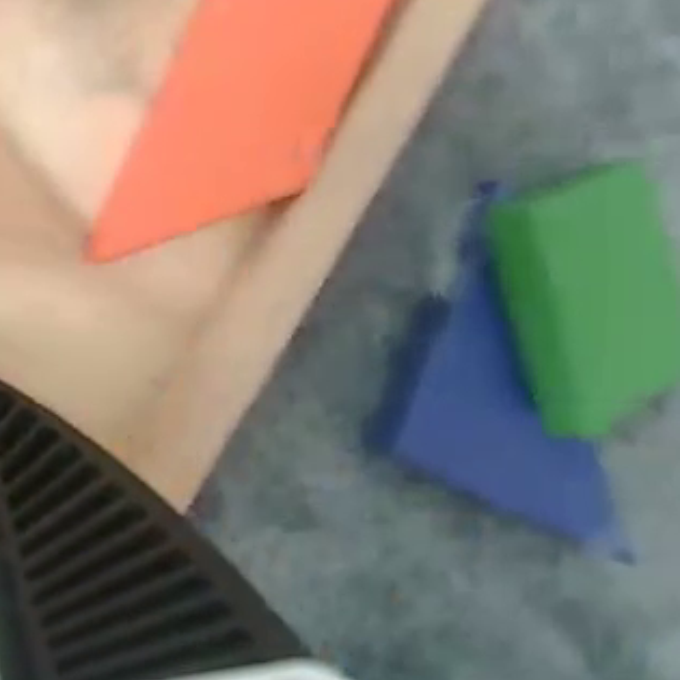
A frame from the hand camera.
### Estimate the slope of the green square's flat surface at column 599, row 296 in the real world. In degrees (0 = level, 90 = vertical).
10°.

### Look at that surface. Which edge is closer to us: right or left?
The left edge.

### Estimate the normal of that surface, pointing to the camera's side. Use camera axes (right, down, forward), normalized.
(0.61, 0.05, -0.79)

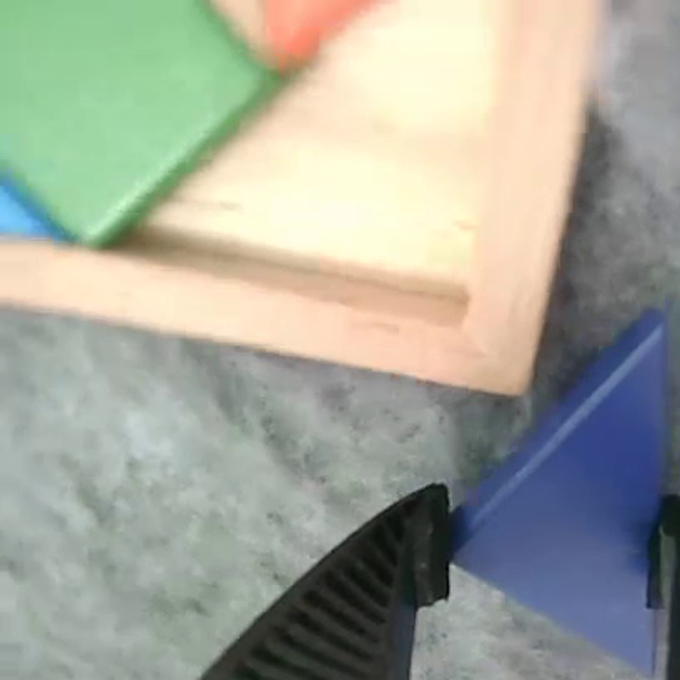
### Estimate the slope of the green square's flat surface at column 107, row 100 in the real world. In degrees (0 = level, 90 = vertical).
4°.

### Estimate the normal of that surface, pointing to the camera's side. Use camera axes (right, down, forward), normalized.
(-0.27, 0.33, -0.90)

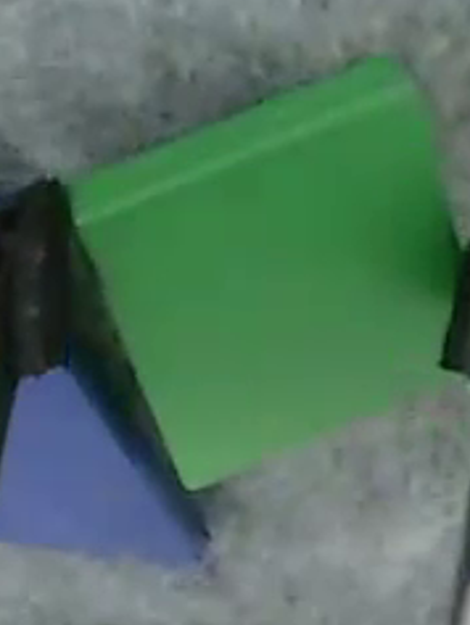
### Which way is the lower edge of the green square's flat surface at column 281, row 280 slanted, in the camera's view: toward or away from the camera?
Away from the camera.

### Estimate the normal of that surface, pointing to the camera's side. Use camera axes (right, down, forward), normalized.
(0.17, 0.60, -0.78)

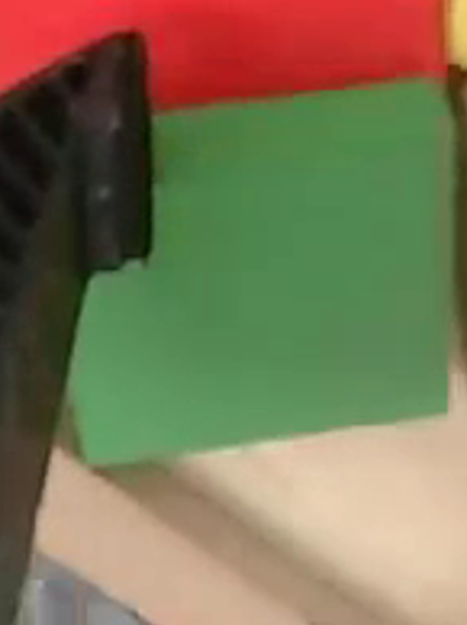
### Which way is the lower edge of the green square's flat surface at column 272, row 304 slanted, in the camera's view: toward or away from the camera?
Away from the camera.

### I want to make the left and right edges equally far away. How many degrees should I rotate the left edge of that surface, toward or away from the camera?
Turn it away from the camera by 8°.

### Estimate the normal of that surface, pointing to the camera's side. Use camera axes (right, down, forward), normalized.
(0.10, 0.56, -0.82)

